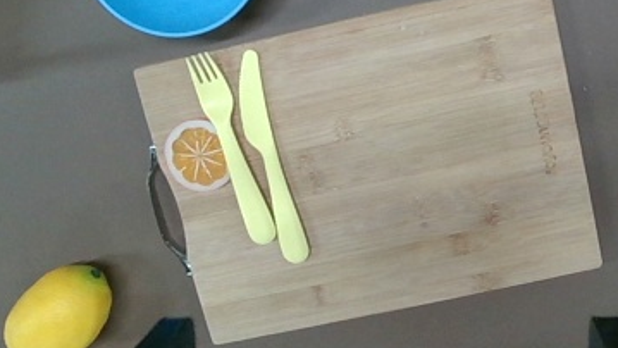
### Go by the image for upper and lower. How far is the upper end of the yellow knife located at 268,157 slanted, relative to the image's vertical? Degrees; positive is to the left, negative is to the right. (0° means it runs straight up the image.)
16

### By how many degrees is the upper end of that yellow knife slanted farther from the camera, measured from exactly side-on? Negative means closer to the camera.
-9

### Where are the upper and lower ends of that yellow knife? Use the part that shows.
238,52 and 300,262

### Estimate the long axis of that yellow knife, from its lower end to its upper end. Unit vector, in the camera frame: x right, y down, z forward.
x=-0.28, y=-0.94, z=-0.18

